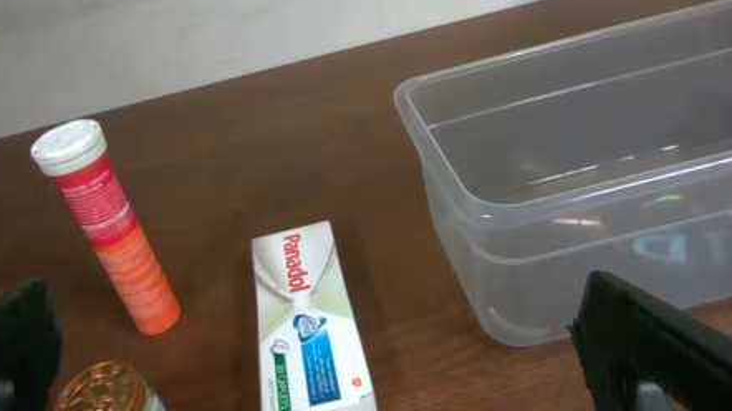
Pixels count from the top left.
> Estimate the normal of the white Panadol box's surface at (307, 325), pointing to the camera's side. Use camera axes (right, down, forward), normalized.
[-0.12, -0.76, -0.64]
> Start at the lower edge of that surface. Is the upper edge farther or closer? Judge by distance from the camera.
Farther.
